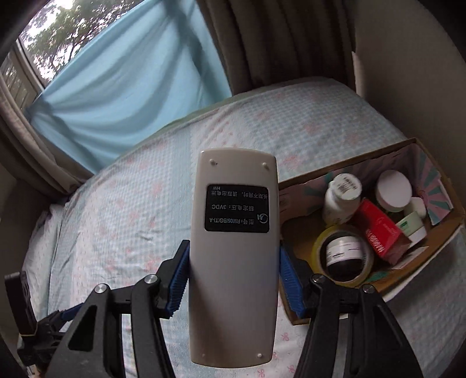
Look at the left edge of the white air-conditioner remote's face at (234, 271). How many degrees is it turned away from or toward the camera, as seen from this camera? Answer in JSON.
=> {"direction": "toward", "degrees": 4}
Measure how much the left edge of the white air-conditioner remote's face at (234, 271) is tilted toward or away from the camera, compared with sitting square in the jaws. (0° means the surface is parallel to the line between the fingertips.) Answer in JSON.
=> {"direction": "toward", "degrees": 4}
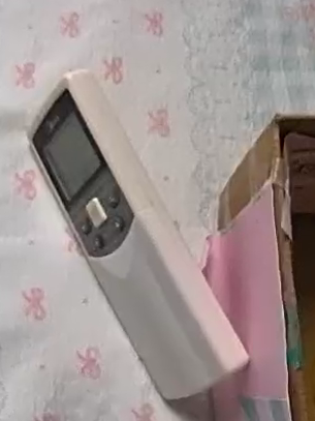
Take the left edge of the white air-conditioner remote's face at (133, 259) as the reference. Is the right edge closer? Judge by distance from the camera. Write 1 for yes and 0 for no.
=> 1
